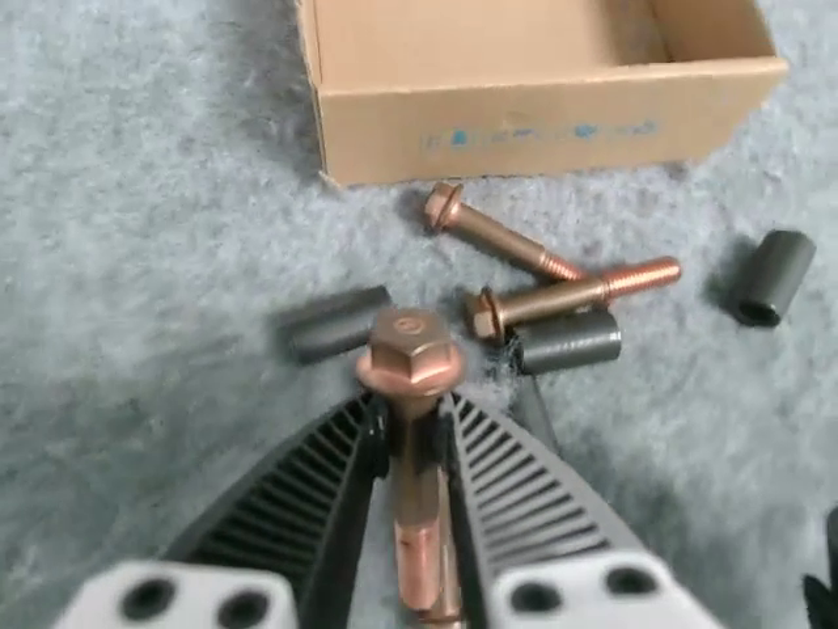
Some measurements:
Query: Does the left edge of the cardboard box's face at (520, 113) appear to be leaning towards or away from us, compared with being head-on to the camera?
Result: Towards
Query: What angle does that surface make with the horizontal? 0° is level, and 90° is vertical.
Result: 89°
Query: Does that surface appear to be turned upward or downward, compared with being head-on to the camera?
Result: Down
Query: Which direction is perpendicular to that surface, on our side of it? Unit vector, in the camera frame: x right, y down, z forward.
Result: [0.14, 0.93, -0.34]
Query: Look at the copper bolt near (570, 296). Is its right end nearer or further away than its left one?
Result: Further away
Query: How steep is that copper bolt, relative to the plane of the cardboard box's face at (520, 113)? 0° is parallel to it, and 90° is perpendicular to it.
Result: 9°
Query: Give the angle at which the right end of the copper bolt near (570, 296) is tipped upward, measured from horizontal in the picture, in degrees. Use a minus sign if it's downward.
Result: 15
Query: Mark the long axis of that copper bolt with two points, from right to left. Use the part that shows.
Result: (680, 266) and (470, 323)
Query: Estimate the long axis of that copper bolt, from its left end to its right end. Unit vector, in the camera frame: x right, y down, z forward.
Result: [0.96, -0.26, 0.13]
